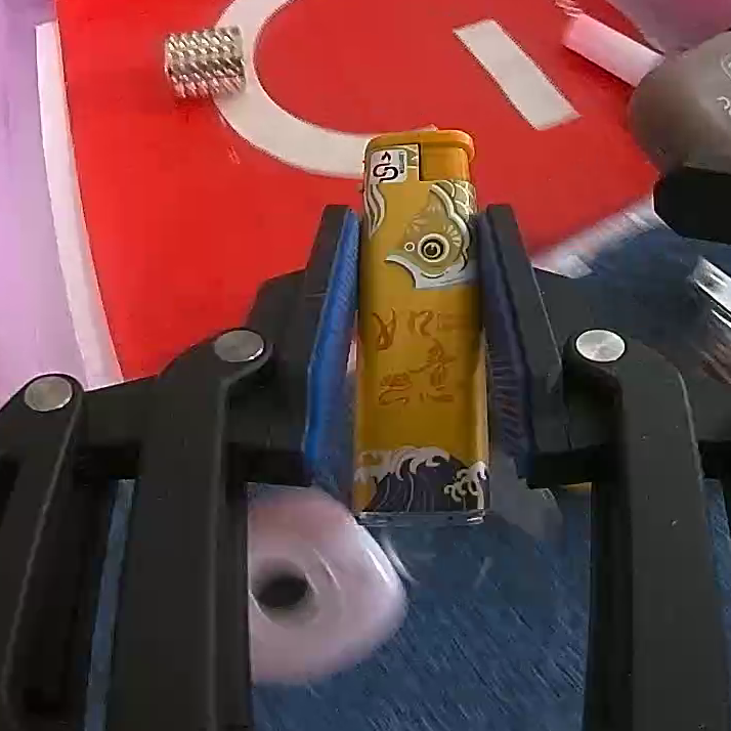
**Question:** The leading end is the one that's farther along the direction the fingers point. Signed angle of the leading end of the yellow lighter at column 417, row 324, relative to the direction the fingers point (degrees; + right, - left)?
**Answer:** 0

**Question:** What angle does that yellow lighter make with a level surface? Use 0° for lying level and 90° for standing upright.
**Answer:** 7 degrees

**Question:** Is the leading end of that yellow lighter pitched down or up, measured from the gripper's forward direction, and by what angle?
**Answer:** up by 35 degrees

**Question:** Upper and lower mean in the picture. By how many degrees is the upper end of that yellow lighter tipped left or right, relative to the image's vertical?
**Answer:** 0 degrees

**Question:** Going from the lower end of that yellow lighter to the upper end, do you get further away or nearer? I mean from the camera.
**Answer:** further away

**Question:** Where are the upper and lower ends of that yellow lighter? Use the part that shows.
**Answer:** column 417, row 128 and column 418, row 517

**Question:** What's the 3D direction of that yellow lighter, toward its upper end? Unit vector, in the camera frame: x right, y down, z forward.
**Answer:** [0.03, -0.98, 0.21]

